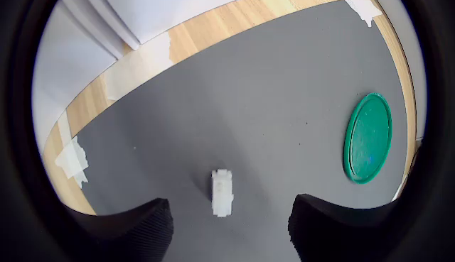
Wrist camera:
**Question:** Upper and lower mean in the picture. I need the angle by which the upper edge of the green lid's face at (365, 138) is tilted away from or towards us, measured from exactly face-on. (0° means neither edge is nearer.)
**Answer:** Towards us by 3 deg

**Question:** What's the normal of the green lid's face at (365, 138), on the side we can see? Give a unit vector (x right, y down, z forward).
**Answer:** (0.06, 0.00, -1.00)

